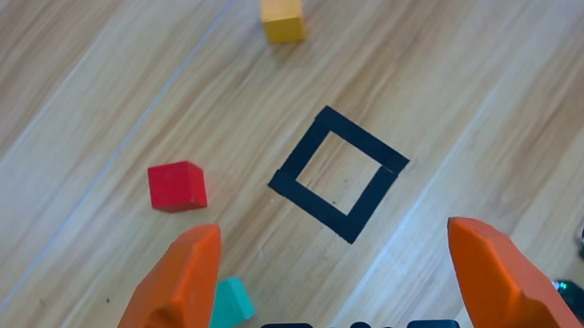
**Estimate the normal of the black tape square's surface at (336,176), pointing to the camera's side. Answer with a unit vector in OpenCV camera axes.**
x=-0.12, y=-0.24, z=-0.96

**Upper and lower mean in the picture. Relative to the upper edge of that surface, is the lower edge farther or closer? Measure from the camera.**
Closer.

